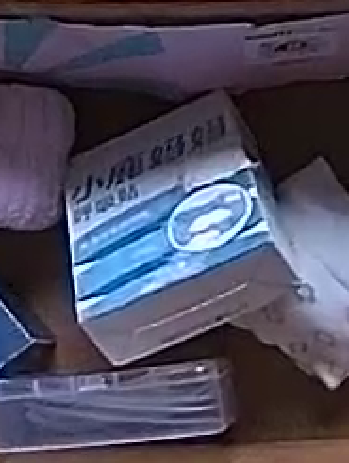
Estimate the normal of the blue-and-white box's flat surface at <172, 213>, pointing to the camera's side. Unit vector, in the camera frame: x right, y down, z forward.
x=-0.44, y=-0.56, z=-0.70
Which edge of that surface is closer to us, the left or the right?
The right edge
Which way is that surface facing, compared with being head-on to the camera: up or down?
Up
